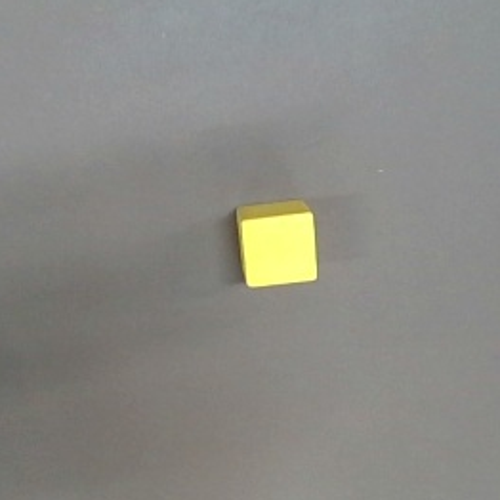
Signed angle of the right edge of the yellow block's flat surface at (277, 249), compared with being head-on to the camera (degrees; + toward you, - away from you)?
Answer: -4
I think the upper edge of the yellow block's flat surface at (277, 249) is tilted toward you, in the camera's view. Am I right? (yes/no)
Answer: yes
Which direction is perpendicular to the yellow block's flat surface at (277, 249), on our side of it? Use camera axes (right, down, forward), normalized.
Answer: x=0.04, y=0.20, z=-0.98
